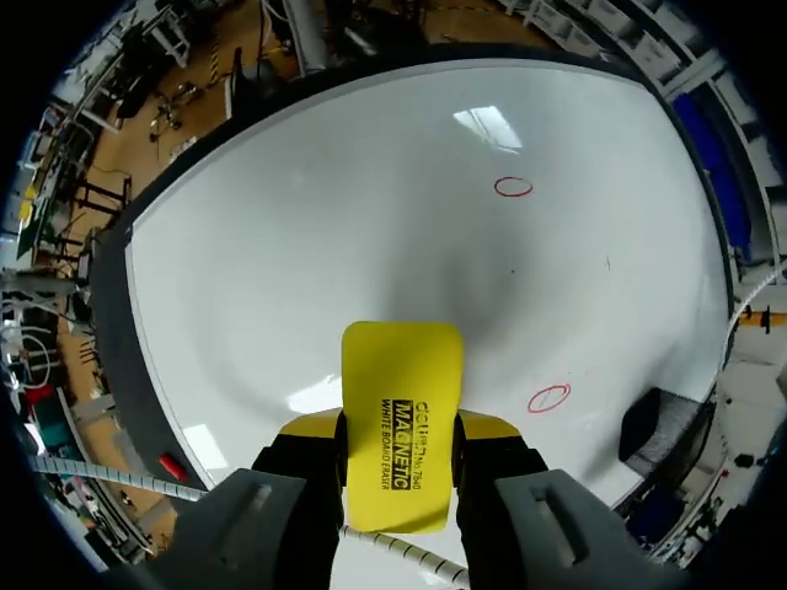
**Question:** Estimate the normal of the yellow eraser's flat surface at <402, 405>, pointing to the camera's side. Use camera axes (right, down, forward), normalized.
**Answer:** x=-0.03, y=-0.23, z=-0.97

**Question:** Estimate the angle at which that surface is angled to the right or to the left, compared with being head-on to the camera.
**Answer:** 0 deg

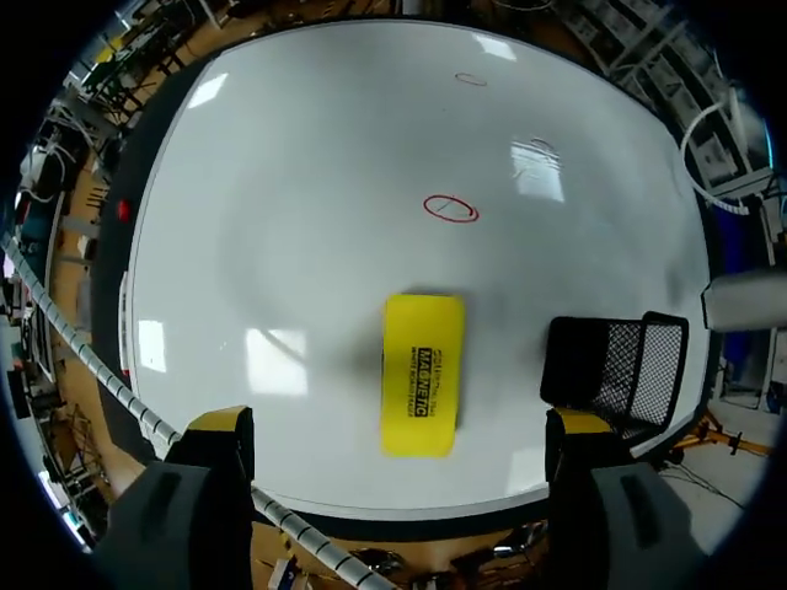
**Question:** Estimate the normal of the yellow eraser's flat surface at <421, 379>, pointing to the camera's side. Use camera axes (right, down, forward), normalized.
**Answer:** x=0.00, y=-0.10, z=-1.00

